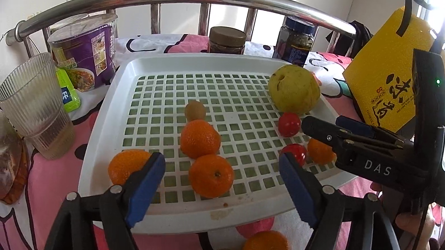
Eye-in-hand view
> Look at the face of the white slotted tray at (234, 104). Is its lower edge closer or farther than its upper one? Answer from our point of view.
closer
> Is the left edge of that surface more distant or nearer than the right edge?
nearer
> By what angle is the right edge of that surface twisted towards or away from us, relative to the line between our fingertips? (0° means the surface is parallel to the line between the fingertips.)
away by 8°
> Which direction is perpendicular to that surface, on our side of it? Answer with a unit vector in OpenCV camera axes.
[0.15, -0.66, -0.74]
